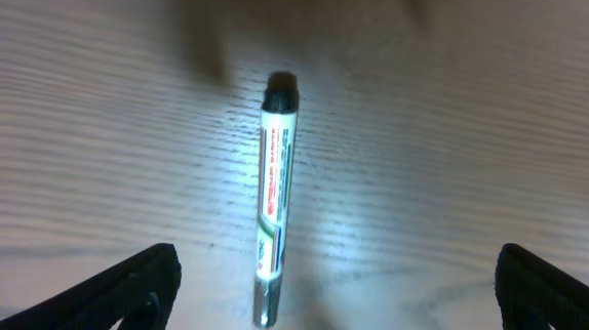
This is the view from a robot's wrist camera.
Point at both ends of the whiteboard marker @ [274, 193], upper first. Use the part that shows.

[283, 72] and [264, 327]

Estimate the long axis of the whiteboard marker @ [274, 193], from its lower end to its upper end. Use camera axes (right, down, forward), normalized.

[0.09, -0.89, -0.44]

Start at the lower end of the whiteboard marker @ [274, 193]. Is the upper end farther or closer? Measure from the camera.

closer

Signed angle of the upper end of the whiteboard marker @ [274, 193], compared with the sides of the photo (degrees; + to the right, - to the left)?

4

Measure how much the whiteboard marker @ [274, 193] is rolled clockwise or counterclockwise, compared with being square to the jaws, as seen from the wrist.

7° CW

